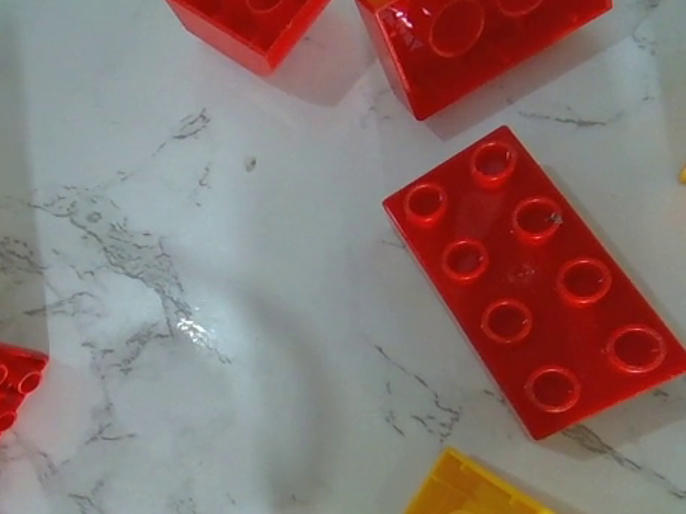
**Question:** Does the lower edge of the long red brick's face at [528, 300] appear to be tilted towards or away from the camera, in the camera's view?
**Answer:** towards the camera

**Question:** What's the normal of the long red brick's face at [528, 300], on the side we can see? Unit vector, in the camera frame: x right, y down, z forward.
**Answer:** [-0.21, -0.31, -0.93]

